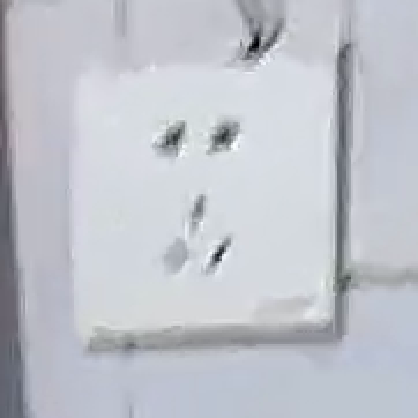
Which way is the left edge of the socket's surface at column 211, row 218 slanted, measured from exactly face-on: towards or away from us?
away

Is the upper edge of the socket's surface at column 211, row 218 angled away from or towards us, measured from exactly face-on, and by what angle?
3 degrees away

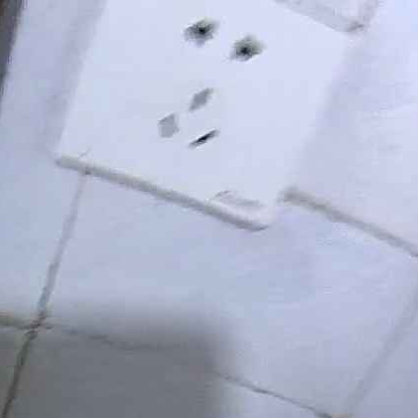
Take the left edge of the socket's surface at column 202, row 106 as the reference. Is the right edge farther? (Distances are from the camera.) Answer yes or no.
yes

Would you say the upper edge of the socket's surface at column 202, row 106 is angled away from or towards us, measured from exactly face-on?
towards

